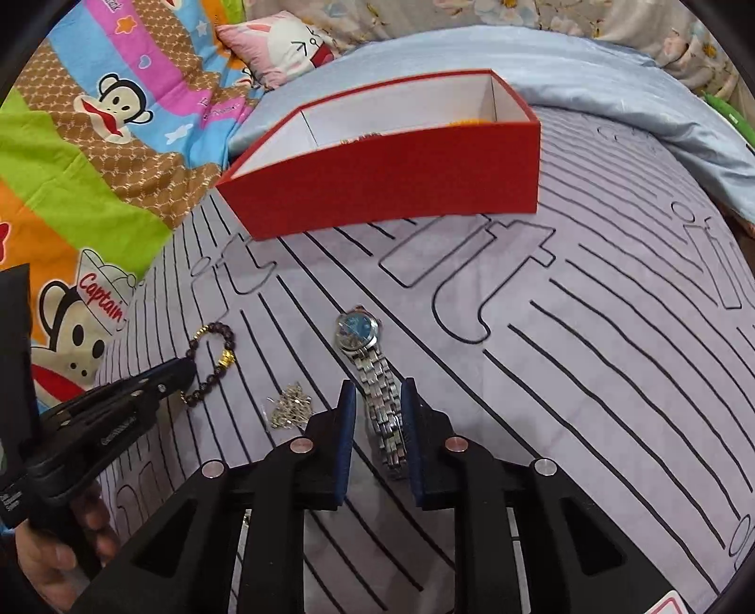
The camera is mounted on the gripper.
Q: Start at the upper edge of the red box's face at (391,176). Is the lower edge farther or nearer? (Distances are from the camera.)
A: farther
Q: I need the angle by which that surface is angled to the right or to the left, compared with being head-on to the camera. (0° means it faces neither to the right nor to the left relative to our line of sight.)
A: left by 9 degrees
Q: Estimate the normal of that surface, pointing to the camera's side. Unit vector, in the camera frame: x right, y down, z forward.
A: x=-0.16, y=0.85, z=-0.51
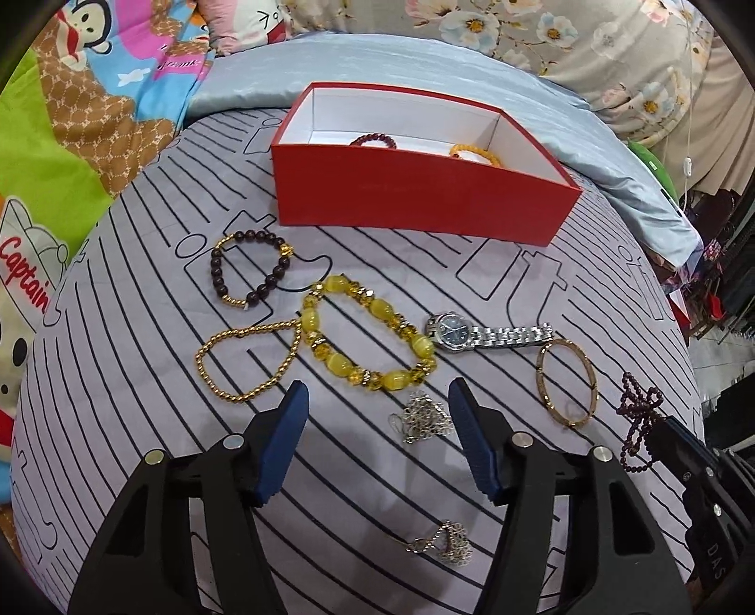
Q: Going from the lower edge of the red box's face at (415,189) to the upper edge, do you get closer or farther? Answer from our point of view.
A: closer
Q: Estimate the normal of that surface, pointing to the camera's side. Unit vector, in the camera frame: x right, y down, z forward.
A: x=0.04, y=0.86, z=-0.52
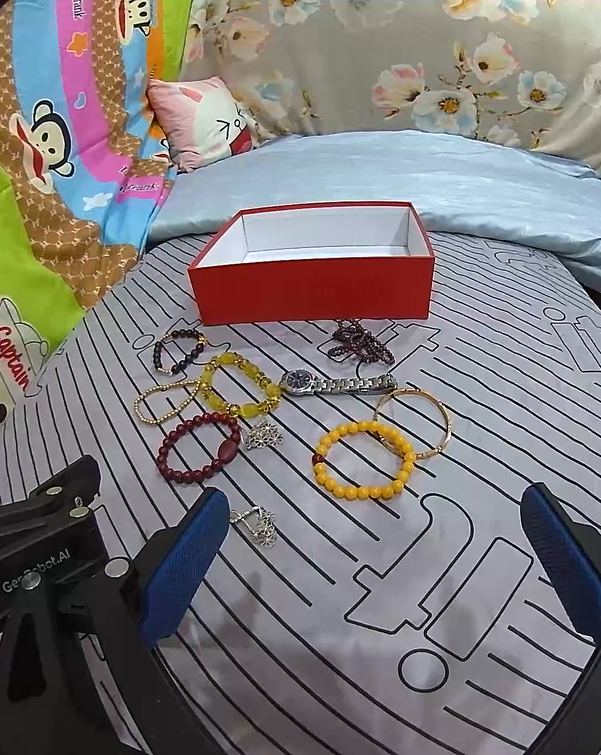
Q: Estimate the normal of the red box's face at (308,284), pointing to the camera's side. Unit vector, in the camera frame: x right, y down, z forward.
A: x=-0.11, y=0.70, z=-0.70
